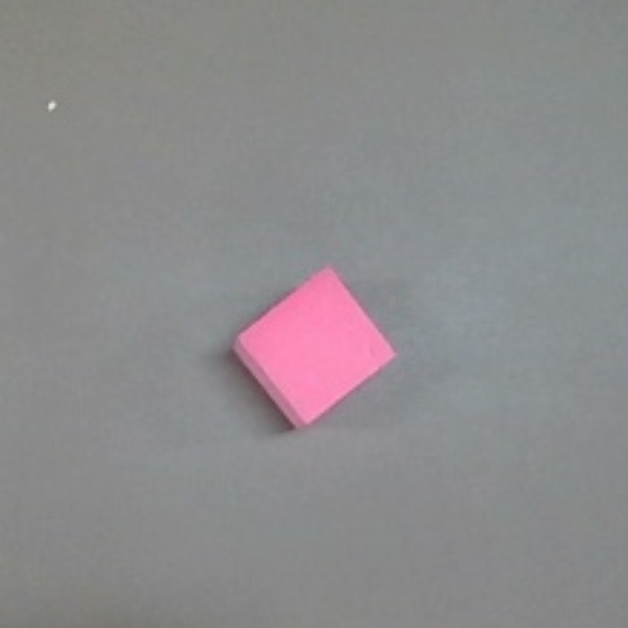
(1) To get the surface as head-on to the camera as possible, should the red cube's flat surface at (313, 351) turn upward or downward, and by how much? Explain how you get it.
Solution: Normal (right, down, forward): (0.09, -0.13, -0.99)
Result: Turn it down by 6°.
